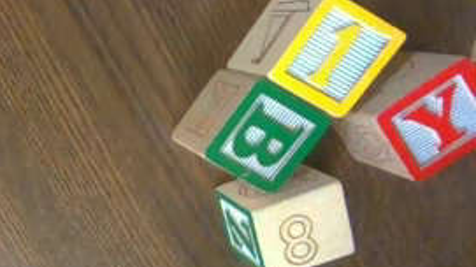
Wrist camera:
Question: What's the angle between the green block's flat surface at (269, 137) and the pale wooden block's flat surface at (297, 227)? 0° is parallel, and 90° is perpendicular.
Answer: 2°.

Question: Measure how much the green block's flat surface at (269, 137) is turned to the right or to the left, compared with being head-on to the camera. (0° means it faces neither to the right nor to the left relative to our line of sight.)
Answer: To the right by 26°.

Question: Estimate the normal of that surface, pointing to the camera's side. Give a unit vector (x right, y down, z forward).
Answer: [0.40, 0.22, -0.89]

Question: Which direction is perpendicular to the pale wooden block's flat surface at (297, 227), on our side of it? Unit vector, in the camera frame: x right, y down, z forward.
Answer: [0.42, 0.22, -0.88]

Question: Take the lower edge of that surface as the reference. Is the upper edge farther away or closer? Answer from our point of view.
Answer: Closer.

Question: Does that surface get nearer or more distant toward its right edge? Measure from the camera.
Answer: More distant.

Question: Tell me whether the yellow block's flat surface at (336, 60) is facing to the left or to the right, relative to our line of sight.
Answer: To the right.

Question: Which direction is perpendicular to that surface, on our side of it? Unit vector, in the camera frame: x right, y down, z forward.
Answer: [0.43, 0.21, -0.88]

